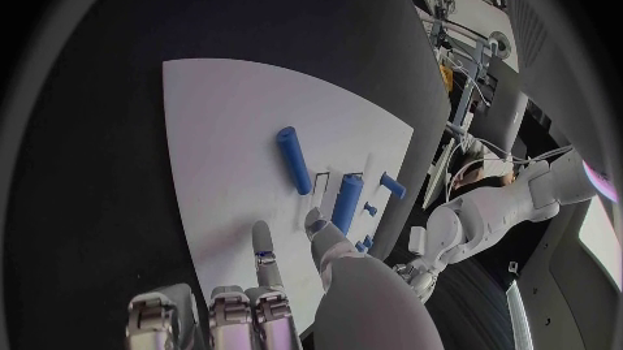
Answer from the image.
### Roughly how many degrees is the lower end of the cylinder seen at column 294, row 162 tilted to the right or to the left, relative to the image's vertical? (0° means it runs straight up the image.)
21° right

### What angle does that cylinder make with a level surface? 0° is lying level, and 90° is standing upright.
5°

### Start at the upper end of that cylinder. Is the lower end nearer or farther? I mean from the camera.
farther

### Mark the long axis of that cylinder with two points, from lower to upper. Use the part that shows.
column 306, row 194 and column 282, row 129

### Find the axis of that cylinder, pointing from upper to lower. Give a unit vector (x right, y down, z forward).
(0.28, 0.74, 0.61)

